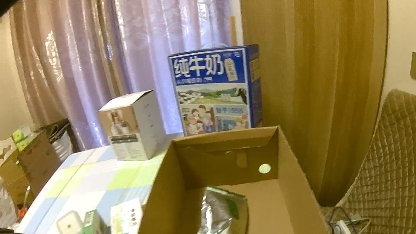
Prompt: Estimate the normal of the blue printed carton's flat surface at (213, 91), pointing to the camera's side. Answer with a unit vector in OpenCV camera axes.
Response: [-0.45, 0.38, -0.81]

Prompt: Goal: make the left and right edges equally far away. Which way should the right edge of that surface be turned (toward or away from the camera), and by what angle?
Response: Turn it away from the camera by 27°.

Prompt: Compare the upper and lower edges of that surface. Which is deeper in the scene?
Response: Lower.

